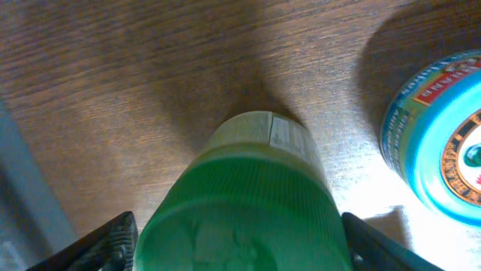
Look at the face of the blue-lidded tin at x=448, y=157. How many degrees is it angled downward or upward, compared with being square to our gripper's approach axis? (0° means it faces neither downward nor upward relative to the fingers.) 5 deg up.
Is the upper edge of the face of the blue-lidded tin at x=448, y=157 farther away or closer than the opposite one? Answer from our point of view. Closer.
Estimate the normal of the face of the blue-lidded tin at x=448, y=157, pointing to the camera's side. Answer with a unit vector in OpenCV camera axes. [-0.11, 0.34, -0.93]
